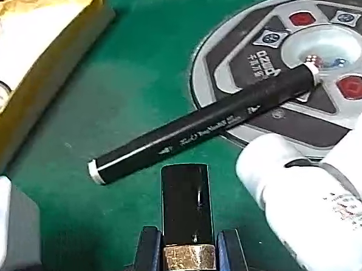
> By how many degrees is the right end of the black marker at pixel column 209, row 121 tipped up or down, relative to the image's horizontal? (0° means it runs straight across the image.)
25° up
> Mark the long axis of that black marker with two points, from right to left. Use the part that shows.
column 327, row 66 and column 91, row 178
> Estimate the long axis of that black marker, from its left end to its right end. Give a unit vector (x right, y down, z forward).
x=0.90, y=-0.43, z=0.06
